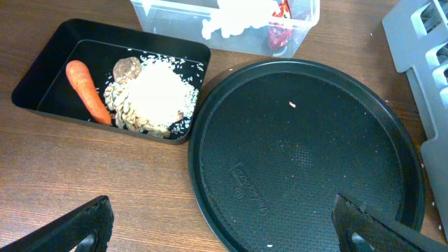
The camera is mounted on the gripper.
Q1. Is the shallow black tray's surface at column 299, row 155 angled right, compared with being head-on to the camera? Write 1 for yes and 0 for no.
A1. 1

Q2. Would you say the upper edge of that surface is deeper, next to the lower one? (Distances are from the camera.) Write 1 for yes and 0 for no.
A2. 1

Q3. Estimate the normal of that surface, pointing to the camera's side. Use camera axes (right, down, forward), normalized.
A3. x=0.07, y=-0.41, z=-0.91

